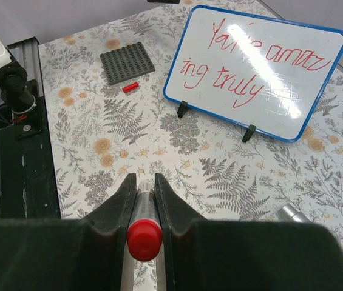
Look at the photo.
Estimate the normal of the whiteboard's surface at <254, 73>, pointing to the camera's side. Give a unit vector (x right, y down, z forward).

x=-0.34, y=0.06, z=-0.94

